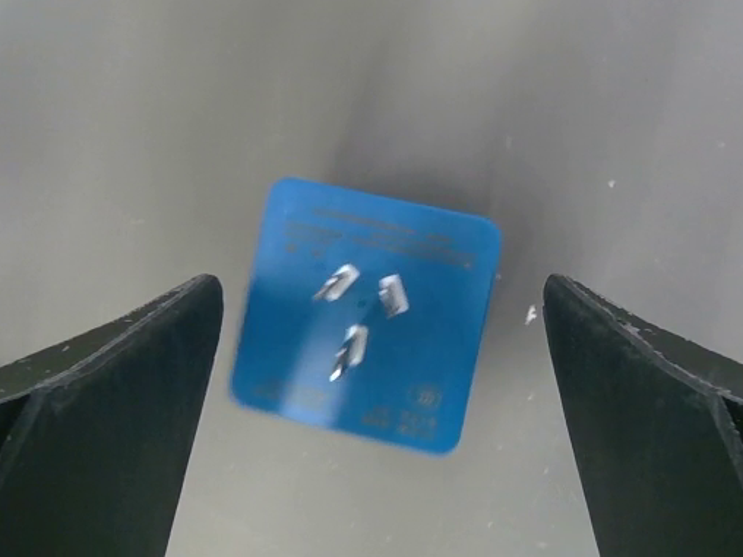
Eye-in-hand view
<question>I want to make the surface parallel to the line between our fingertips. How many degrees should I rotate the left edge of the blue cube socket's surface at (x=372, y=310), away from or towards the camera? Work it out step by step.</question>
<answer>Normal (right, down, forward): x=-0.11, y=0.10, z=-0.99
Line between the fingertips: x=1.00, y=0.01, z=-0.03
Result: Turn it towards the camera by 5°</answer>
